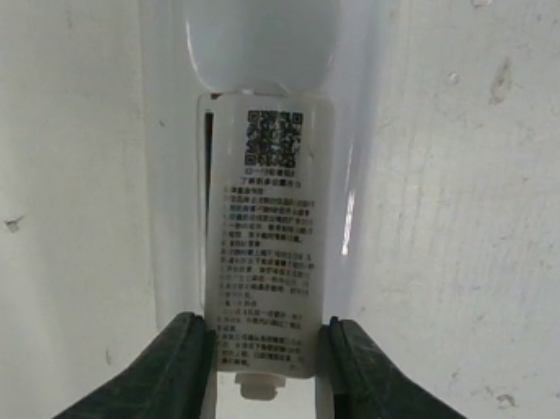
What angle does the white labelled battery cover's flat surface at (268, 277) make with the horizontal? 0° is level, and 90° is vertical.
28°.
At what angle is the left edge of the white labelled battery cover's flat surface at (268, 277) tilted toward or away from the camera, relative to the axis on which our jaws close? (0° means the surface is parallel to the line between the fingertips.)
3° away from the camera.
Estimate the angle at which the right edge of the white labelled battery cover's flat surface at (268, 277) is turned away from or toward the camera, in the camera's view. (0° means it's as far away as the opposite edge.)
4° toward the camera.
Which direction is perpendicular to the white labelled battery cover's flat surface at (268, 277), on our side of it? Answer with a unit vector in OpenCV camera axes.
[-0.05, 0.06, -1.00]
